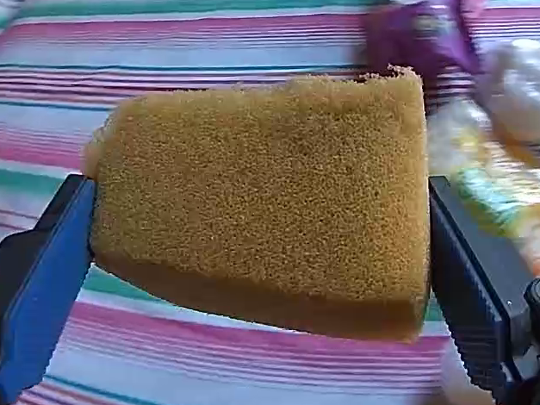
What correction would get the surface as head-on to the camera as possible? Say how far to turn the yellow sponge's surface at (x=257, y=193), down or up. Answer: turn it 17 deg down
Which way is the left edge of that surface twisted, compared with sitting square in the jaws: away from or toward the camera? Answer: away from the camera
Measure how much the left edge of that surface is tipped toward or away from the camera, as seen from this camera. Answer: 19 deg away from the camera
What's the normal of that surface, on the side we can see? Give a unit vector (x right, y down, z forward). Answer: [-0.29, -0.27, -0.92]
